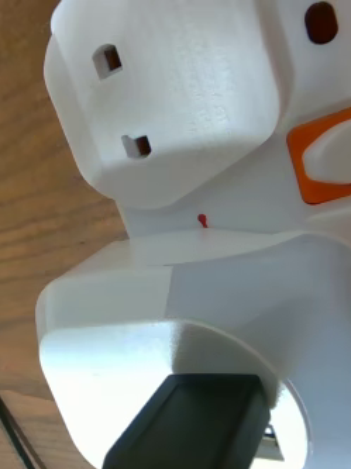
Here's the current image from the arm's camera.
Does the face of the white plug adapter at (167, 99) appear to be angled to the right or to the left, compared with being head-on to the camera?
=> left
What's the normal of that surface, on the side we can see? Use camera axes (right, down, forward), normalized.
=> [-0.43, 0.35, -0.83]
